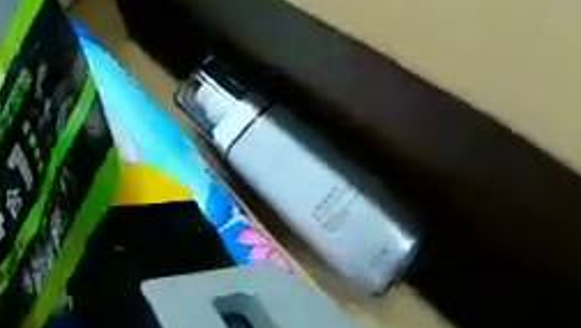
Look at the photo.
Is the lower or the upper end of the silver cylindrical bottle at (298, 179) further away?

Upper

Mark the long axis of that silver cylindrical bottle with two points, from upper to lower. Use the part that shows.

(194, 74) and (395, 283)

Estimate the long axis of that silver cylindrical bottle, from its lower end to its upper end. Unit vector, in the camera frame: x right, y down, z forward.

[-0.65, -0.64, 0.42]

